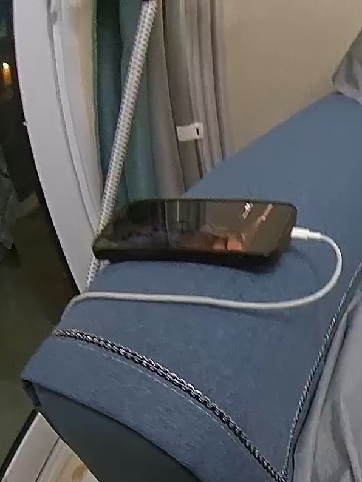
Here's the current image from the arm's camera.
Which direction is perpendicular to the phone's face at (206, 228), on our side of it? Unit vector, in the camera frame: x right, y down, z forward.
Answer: [-0.17, -0.83, -0.54]
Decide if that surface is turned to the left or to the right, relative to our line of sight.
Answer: to the left
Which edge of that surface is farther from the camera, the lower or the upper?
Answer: the upper edge
